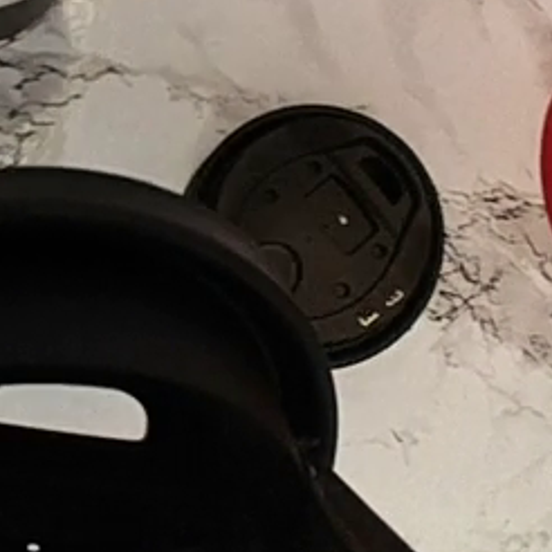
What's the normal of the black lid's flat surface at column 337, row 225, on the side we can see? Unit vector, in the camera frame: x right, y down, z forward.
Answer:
(0.10, -0.06, -0.99)
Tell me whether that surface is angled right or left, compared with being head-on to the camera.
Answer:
Right.
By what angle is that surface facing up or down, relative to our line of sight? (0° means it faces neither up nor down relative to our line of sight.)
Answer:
7 degrees up.
